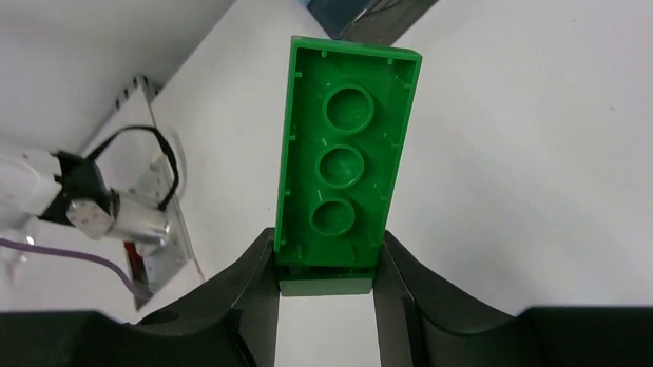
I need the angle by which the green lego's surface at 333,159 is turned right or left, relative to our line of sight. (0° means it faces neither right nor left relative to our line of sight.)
Right by 3°.
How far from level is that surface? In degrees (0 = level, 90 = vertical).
53°.
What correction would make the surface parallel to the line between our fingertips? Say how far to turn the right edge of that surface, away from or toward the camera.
Turn it toward the camera by 3°.
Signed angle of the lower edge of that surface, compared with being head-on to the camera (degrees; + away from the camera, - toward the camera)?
18
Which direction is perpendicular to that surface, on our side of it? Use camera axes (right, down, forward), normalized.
[0.04, 0.36, -0.93]
